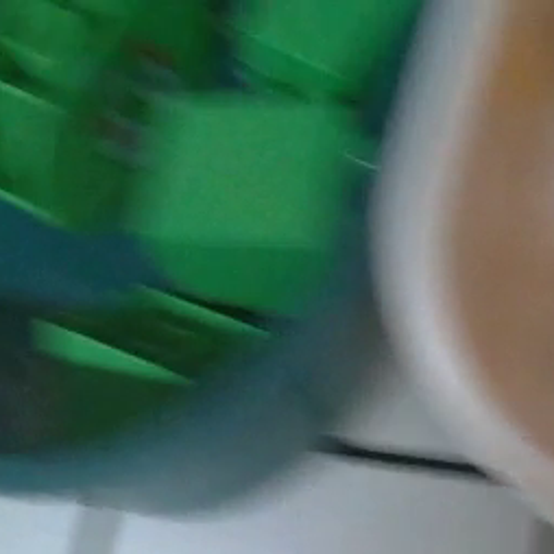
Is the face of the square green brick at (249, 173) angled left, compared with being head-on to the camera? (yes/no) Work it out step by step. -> Normal (right, down, forward): (-0.27, -0.47, -0.84)
Result: yes
